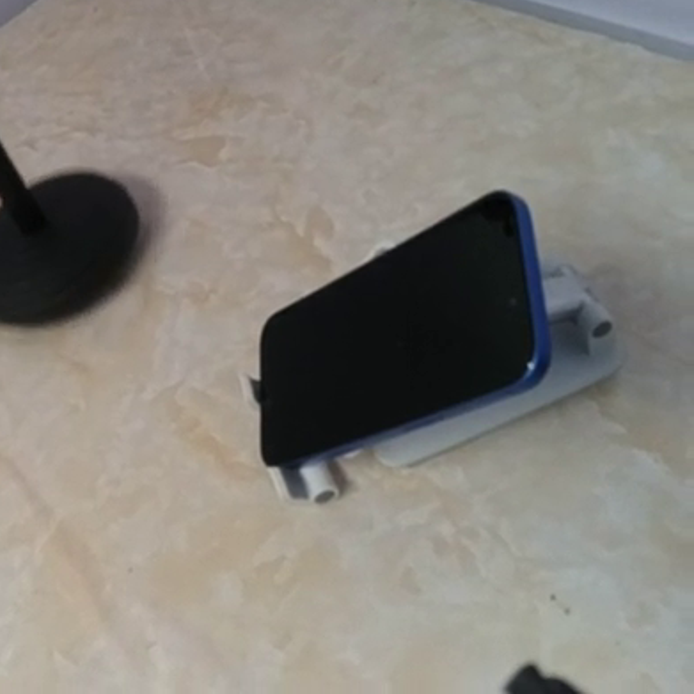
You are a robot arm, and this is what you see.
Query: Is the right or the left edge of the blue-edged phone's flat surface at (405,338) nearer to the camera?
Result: Right.
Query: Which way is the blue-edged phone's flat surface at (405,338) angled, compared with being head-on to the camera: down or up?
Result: Up.
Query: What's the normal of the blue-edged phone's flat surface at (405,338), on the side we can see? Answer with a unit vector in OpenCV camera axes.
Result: [-0.75, -0.23, -0.61]
